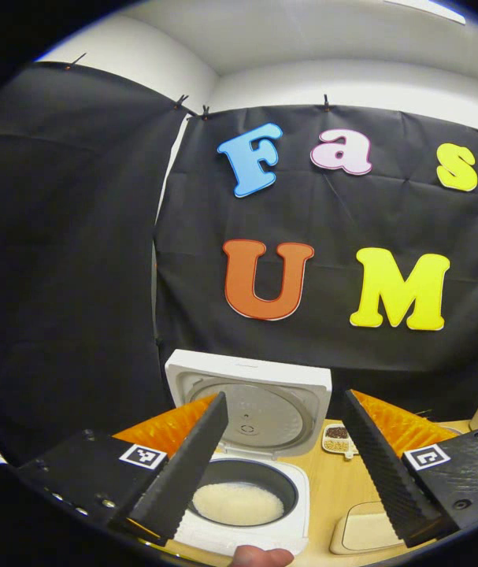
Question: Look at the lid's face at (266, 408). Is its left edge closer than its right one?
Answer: No.

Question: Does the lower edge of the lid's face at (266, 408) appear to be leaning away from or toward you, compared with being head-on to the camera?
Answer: Away.

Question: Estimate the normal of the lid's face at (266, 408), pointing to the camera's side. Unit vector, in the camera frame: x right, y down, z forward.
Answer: x=-0.30, y=0.27, z=-0.91

